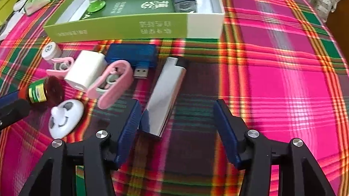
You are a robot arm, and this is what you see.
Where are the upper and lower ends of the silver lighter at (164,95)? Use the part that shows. (179,56) and (148,133)
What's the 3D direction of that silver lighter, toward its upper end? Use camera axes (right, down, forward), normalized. [0.32, -0.89, 0.33]
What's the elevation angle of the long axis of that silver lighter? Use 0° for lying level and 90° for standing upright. 3 degrees
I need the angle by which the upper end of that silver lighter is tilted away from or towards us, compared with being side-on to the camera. 21 degrees away from us
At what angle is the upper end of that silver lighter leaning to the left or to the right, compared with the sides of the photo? 22 degrees to the right
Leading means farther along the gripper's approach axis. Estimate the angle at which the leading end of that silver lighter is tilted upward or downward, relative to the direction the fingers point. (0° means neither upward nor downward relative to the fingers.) 42 degrees upward
